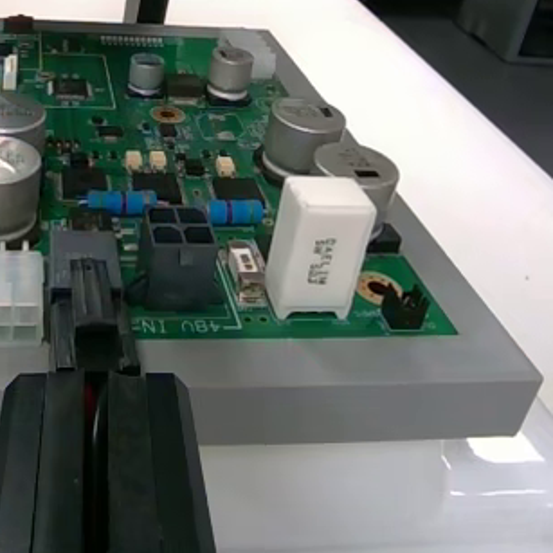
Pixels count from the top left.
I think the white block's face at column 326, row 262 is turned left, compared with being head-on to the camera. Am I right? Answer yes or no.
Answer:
no
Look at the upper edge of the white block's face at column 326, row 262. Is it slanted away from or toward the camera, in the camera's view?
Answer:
toward
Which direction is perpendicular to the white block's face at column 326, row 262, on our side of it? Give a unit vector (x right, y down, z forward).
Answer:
x=0.23, y=0.59, z=-0.77
